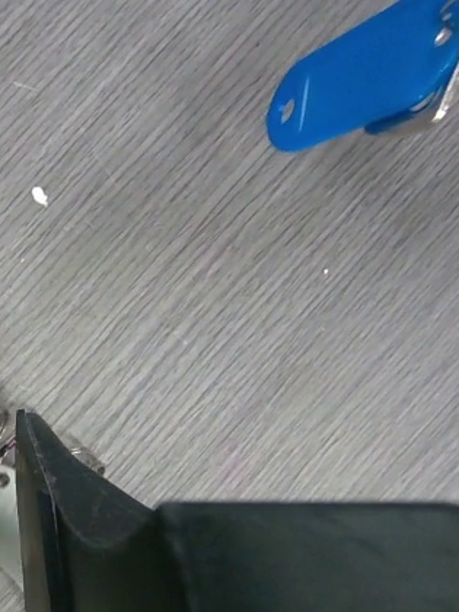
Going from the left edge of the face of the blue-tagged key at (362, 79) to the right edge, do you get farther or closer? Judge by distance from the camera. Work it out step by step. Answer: Normal (right, down, forward): [-0.81, 0.03, -0.59]
Result: closer
